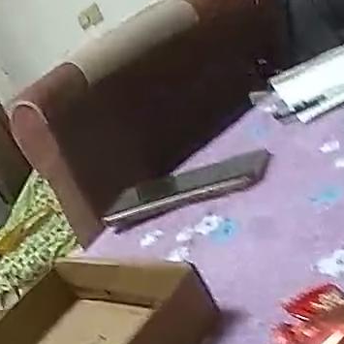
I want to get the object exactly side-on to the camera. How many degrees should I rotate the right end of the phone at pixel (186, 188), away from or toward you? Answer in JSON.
{"turn": "away", "degrees": 25}

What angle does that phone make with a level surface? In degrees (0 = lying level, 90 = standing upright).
6 degrees

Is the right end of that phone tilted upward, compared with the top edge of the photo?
yep

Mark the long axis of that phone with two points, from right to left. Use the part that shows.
(272, 163) and (101, 216)

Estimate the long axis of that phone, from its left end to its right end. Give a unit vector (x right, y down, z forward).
x=0.86, y=-0.26, z=-0.43

